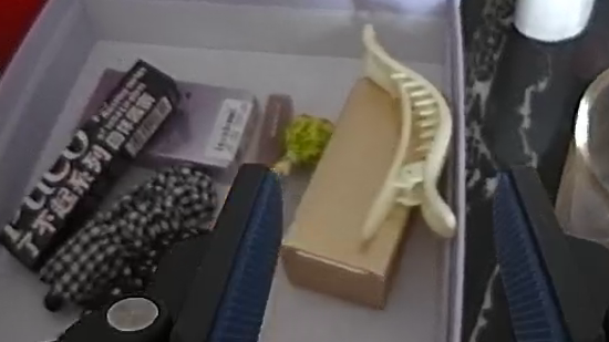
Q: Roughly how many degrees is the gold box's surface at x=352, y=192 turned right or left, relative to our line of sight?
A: Left by 3 deg.
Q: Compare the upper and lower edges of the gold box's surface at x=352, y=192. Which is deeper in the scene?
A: Upper.
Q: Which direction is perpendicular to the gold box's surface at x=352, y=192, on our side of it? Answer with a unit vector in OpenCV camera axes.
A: x=-0.09, y=-0.57, z=-0.82
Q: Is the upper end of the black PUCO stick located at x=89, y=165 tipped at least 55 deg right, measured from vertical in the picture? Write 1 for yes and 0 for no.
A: 0
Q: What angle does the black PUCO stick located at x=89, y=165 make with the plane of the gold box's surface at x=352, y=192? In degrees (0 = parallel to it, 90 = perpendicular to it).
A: 9 deg.
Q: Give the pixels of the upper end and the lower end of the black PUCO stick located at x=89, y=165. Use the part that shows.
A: x=165, y=73 and x=17, y=259
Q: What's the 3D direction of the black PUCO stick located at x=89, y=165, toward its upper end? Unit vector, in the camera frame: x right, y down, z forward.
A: x=0.54, y=-0.79, z=0.30
